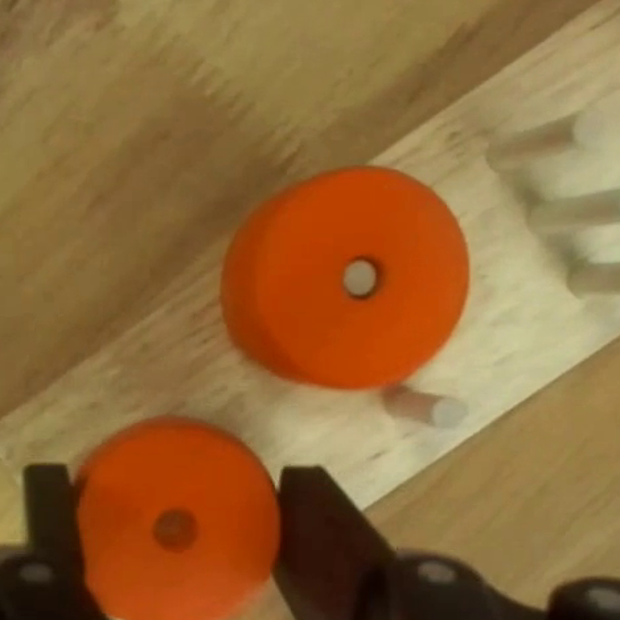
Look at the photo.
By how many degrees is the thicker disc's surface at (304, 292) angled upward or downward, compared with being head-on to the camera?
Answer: 2° upward
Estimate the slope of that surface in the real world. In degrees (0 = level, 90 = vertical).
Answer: 3°
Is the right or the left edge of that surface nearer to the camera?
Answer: the left edge
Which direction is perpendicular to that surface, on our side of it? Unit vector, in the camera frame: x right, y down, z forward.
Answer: x=0.25, y=-0.02, z=-0.97
